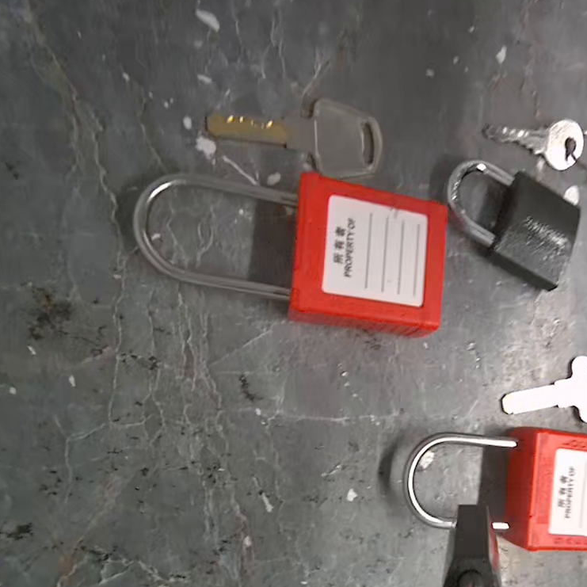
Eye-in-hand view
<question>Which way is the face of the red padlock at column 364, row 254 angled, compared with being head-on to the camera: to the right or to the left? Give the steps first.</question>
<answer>Normal (right, down, forward): (0.08, -0.19, -0.98)
Result: To the right.</answer>
